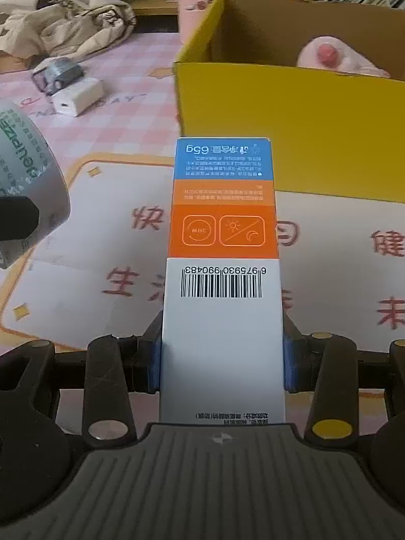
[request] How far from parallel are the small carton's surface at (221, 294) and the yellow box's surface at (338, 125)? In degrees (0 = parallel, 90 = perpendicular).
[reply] 78°
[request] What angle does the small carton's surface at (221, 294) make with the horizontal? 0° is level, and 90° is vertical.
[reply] 13°
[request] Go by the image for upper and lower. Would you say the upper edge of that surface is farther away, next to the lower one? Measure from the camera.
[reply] yes
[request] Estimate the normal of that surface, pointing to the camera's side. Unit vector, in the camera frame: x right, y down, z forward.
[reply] x=-0.03, y=-0.36, z=-0.93
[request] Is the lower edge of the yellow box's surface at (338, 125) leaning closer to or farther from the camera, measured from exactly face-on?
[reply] farther
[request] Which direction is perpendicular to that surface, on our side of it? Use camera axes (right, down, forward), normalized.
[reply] x=-0.17, y=0.82, z=-0.55
